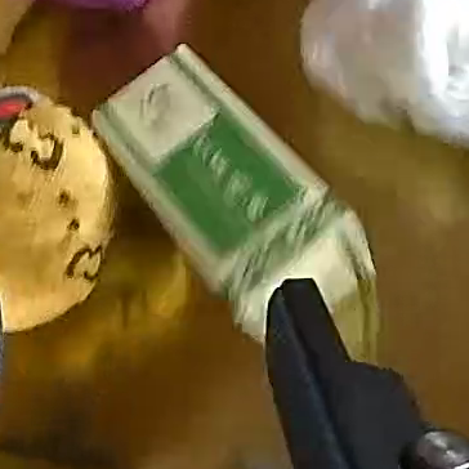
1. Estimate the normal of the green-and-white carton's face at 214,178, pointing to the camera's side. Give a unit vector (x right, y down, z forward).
[-0.26, -0.42, -0.87]
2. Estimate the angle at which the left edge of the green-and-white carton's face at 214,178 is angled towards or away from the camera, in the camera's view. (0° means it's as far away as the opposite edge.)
19° away from the camera
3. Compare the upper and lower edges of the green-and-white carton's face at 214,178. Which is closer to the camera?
The lower edge
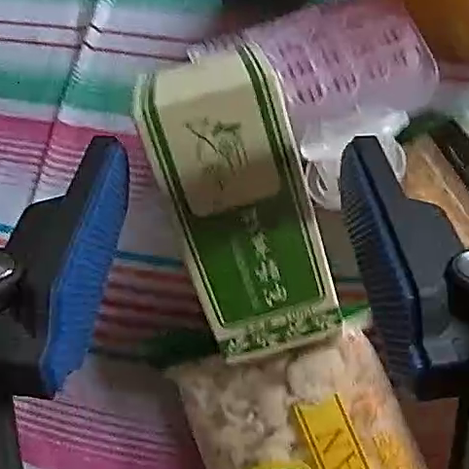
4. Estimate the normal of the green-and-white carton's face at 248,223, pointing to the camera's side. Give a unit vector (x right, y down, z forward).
[0.09, 0.46, -0.88]
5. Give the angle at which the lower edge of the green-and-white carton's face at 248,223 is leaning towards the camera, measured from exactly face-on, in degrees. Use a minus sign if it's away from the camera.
-27
